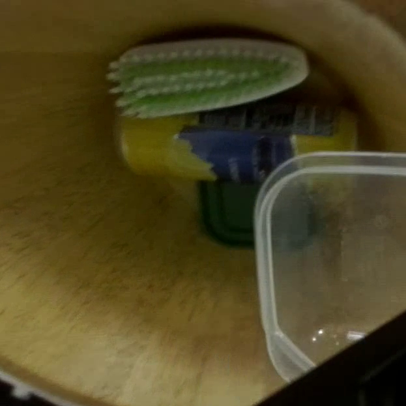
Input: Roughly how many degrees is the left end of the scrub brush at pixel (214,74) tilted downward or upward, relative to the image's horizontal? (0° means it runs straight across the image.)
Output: 6° down
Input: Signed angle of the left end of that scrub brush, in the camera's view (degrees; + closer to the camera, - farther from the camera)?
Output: -16
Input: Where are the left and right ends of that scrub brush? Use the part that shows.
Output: (109,85) and (307,64)
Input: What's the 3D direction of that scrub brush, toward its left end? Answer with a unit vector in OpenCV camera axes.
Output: x=-0.93, y=0.14, z=0.33
